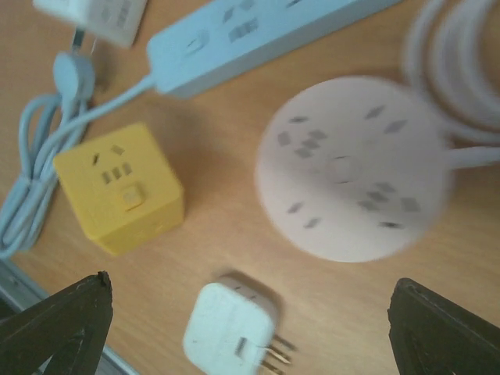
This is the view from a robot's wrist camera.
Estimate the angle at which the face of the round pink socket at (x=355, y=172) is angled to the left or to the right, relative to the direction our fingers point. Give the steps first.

Normal (right, down, forward): (-0.39, 0.01, -0.92)
Fingers: (0.00, -0.44, 0.90)
Result: to the left by 25°

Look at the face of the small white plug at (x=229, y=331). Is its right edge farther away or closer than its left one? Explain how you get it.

Normal (right, down, forward): (-0.36, 0.02, -0.93)
Result: closer

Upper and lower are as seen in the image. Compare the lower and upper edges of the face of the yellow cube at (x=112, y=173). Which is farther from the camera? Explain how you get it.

Normal (right, down, forward): (0.23, -0.38, -0.90)
Result: the upper edge

